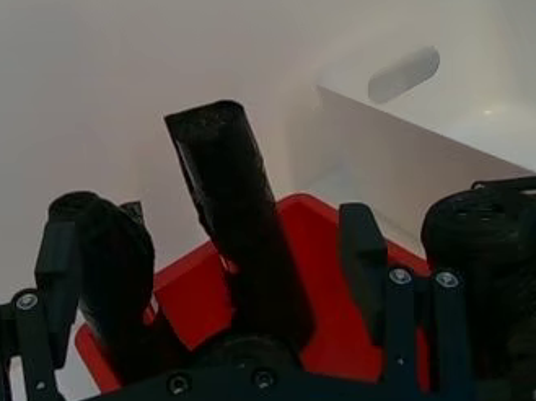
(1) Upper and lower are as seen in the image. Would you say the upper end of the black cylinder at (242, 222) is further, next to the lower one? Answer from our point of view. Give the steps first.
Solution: Ends: upper (200, 104); lower (290, 353)
Axis, lower to upper (right, down, forward): x=-0.27, y=-0.81, z=-0.52
Result: Nope
